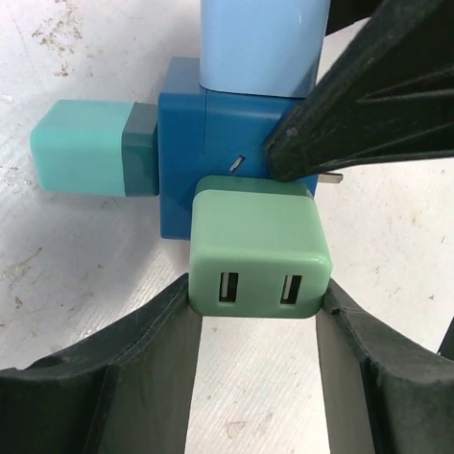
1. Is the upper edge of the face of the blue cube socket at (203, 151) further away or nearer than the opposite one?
Nearer
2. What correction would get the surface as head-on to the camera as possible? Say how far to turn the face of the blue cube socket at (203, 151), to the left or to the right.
Turn it 10 degrees right
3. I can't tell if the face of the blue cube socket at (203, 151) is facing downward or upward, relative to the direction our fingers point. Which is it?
Up
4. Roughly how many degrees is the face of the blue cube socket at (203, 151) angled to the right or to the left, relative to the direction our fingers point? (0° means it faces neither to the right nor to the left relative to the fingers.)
0 degrees
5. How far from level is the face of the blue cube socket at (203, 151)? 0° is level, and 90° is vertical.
45 degrees
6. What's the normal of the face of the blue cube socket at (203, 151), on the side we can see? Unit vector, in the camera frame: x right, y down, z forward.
(-0.10, 0.55, -0.83)
